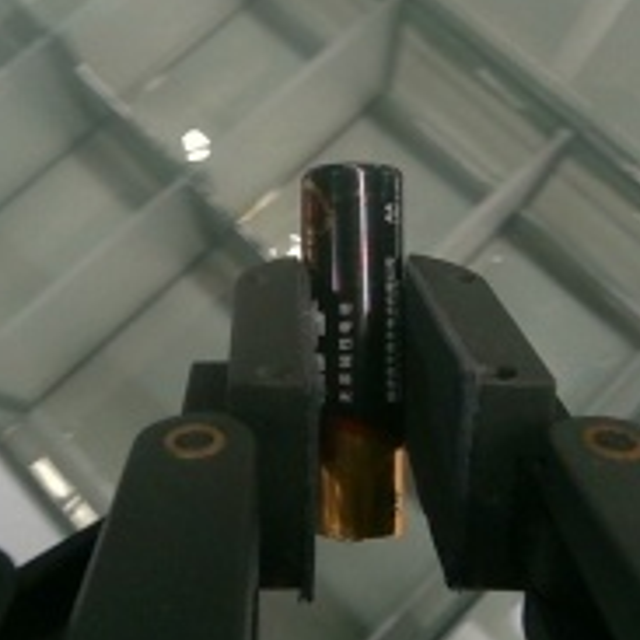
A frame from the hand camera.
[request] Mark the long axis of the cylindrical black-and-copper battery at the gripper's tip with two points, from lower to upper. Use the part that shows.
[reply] (368, 540) and (347, 164)
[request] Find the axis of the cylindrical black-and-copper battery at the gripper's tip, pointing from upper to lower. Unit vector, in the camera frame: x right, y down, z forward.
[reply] [0.05, 0.99, -0.15]
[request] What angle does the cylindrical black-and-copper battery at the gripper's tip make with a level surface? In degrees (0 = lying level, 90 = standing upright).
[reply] 5°
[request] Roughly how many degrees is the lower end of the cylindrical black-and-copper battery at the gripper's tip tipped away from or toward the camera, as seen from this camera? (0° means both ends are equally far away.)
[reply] 7° toward
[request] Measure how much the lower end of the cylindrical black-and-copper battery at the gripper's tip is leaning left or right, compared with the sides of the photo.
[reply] 3° right
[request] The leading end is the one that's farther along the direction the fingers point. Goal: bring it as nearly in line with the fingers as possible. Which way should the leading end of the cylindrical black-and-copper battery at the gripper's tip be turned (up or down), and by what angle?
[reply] turn it 61° down
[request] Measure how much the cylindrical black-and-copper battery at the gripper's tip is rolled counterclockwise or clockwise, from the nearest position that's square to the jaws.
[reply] 3° counterclockwise
